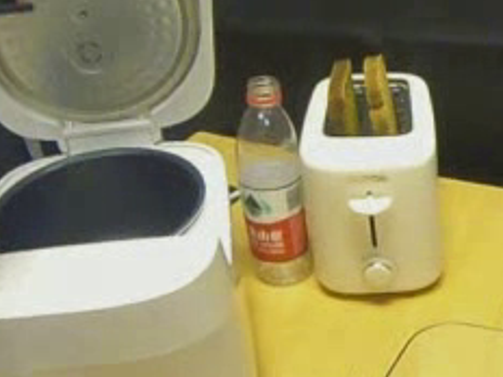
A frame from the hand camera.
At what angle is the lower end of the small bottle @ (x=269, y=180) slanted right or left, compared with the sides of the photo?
right by 6°

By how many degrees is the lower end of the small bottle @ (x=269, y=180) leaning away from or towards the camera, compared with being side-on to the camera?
away from the camera by 24°

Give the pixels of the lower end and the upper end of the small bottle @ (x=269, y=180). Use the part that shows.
(x=284, y=283) and (x=262, y=76)

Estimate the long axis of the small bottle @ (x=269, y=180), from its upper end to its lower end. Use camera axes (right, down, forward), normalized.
x=0.10, y=0.91, z=0.40

